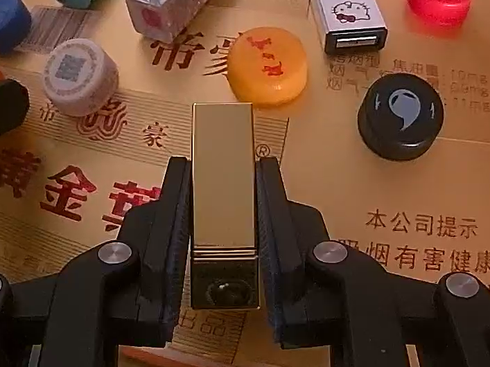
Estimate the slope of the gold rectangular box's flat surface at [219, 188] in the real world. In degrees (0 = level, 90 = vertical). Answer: 4°.
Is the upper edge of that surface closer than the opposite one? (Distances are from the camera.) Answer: Nope.
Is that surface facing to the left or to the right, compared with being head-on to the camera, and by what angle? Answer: 6° left.
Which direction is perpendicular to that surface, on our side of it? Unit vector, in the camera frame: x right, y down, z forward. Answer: [-0.05, -0.42, -0.91]
